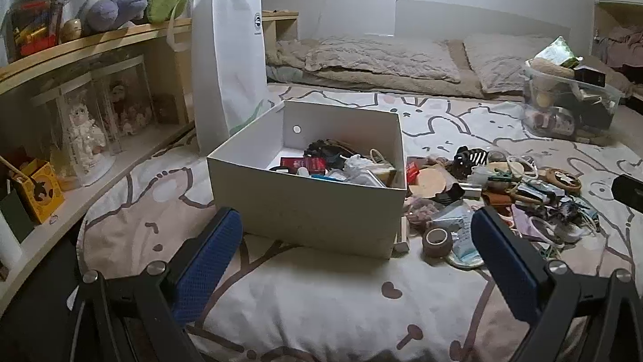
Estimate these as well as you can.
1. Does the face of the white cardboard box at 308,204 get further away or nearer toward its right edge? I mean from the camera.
nearer
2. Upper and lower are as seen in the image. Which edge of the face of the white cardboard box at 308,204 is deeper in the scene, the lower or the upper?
lower
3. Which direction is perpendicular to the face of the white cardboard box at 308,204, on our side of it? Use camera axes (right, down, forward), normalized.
(-0.23, 0.51, -0.83)
